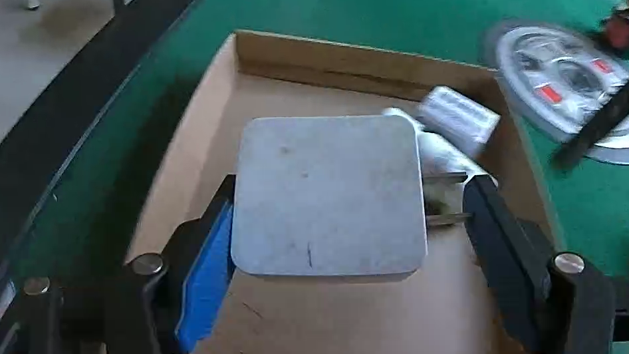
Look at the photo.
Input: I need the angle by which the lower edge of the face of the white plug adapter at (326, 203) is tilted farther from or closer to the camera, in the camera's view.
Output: 15° closer to the camera
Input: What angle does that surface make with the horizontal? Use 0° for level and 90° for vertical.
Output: 21°
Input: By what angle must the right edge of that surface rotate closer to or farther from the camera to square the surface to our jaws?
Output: 0°
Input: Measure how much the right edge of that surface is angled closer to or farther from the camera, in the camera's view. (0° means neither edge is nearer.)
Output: 3° closer to the camera
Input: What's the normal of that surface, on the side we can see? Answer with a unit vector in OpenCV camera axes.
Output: (-0.08, -0.32, -0.94)
